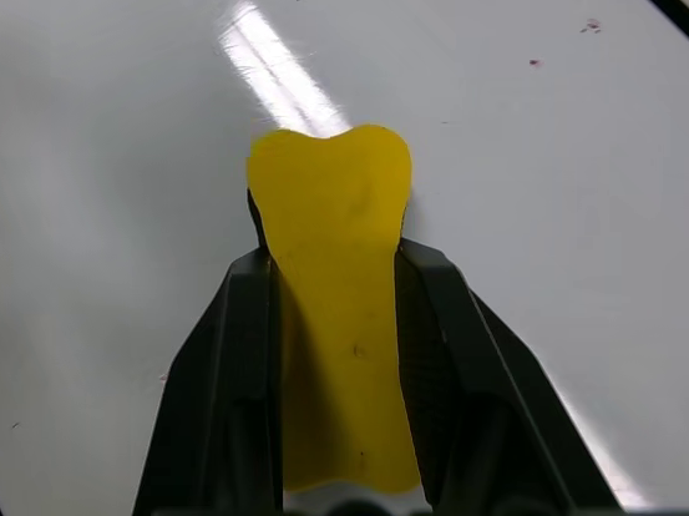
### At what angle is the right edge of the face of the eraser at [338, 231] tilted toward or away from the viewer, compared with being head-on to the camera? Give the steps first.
Normal (right, down, forward): [0.08, -0.11, -0.99]
Result: 4° away

